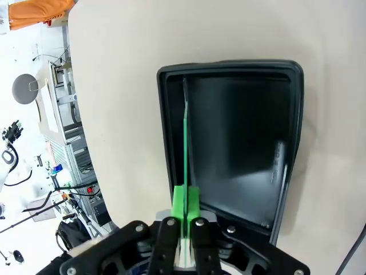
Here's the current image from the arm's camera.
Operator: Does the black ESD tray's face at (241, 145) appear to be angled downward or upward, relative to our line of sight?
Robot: Down
